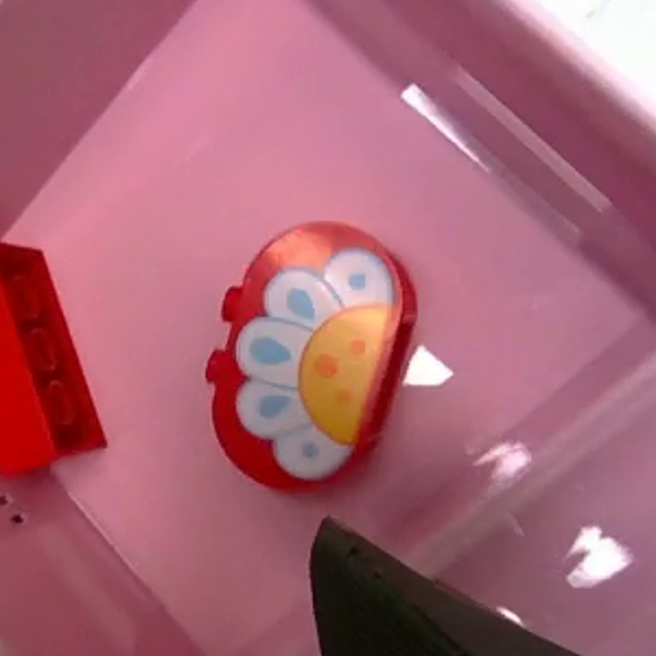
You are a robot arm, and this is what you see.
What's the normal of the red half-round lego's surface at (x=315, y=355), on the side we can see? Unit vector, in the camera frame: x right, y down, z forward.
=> (-0.17, -0.03, -0.99)
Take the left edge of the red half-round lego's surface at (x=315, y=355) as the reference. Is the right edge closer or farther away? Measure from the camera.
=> closer
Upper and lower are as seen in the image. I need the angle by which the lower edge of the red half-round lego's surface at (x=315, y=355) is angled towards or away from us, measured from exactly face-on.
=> 0°
